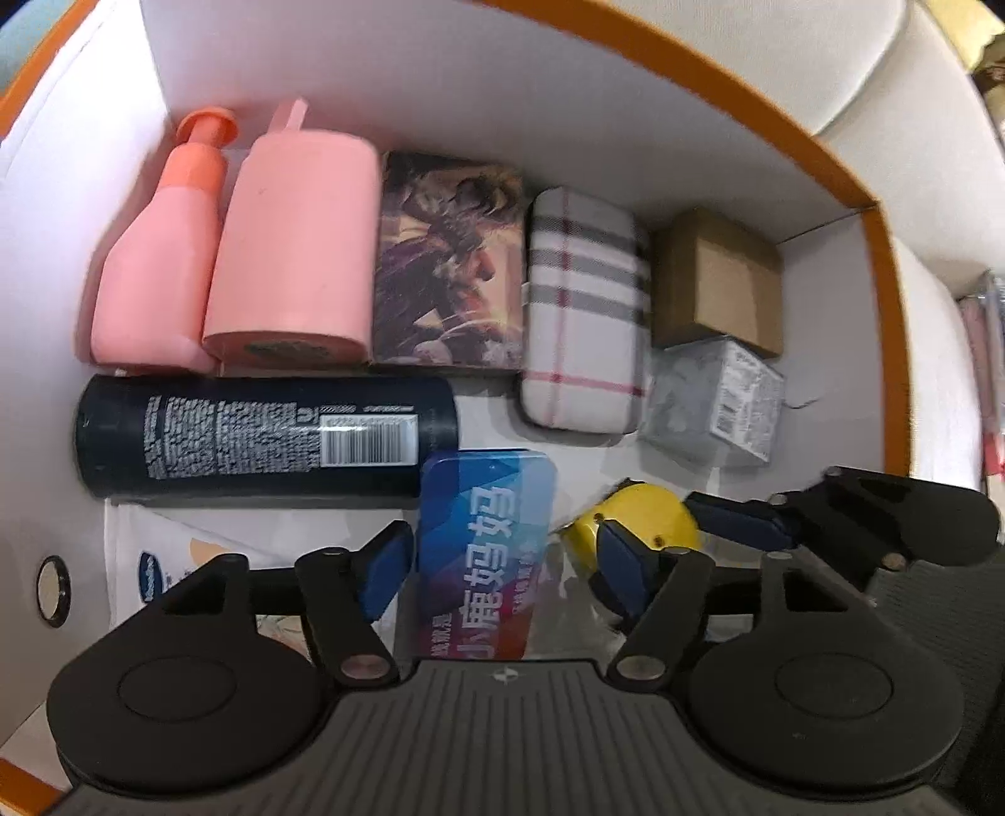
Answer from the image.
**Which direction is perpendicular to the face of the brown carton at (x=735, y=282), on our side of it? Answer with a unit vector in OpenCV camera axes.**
x=0.25, y=-0.15, z=-0.96

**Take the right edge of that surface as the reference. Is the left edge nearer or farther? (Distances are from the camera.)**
Nearer.

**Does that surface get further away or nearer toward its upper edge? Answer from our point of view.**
Further away.

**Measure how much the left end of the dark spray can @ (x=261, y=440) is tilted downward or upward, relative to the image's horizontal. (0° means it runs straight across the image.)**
Downward by 1°.

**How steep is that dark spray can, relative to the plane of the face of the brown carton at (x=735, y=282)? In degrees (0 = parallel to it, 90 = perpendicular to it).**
5°.

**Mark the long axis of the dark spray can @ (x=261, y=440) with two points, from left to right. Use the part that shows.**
(x=72, y=442) and (x=459, y=435)

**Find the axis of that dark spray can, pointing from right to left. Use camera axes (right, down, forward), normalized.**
x=-0.94, y=0.02, z=-0.34

